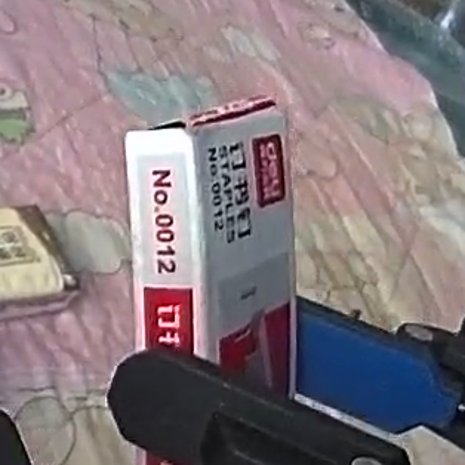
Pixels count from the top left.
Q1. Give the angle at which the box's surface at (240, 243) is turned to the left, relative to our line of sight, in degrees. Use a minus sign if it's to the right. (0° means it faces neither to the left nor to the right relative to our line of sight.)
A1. -59

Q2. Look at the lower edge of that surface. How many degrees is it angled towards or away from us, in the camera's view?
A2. 3° away from us

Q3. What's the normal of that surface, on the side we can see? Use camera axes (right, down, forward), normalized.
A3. [0.86, 0.02, -0.52]

